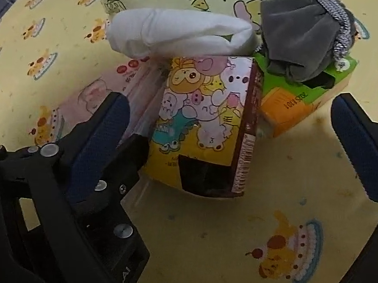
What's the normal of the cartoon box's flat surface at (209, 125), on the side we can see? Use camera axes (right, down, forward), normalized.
x=-0.36, y=-0.12, z=-0.93

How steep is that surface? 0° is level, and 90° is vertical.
19 deg

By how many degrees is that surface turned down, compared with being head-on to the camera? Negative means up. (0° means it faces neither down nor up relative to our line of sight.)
-11

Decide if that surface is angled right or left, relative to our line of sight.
left

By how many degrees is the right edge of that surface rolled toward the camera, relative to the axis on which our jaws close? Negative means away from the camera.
13

